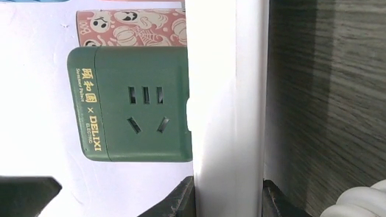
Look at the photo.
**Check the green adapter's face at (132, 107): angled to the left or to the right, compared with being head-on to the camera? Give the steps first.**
Normal (right, down, forward): [-0.22, 0.13, -0.97]
Result: left

